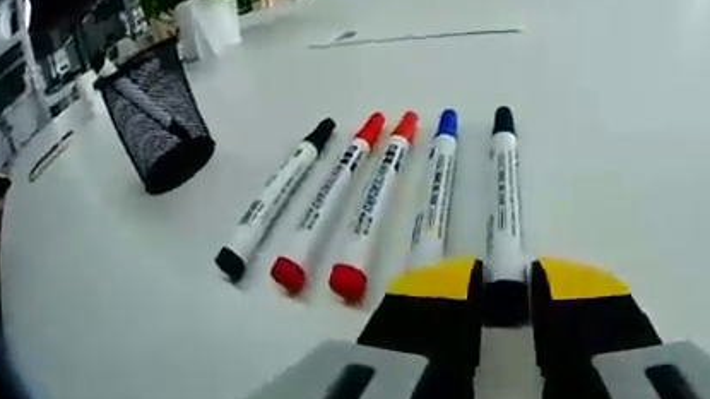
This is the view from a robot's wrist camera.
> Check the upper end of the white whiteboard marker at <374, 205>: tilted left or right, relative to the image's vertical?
Right
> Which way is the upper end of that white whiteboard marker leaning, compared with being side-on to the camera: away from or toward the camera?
Away
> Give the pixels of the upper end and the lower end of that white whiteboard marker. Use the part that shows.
<412, 111> and <339, 298>
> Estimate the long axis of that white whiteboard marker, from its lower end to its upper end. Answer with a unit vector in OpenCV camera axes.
x=0.32, y=-0.67, z=0.66
